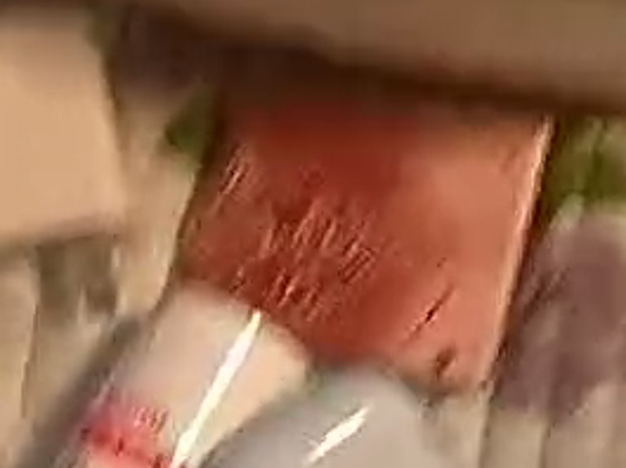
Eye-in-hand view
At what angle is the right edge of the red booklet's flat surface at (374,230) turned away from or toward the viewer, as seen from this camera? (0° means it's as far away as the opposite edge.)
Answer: 6 degrees toward
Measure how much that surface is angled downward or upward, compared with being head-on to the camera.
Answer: 15 degrees up
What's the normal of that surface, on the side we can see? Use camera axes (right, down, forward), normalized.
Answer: (-0.14, -0.26, -0.96)
